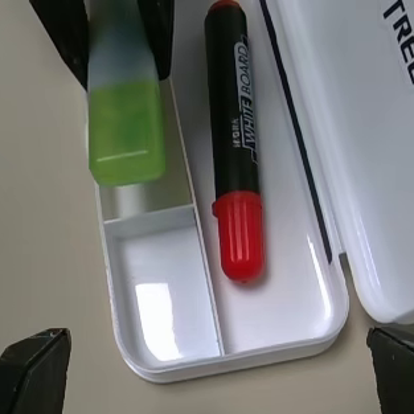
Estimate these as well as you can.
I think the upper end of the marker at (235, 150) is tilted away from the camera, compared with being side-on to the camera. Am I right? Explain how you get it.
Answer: Ends: upper (223, 0); lower (245, 282)
Axis, lower to upper (right, down, forward): (-0.06, -0.90, 0.43)
Result: yep
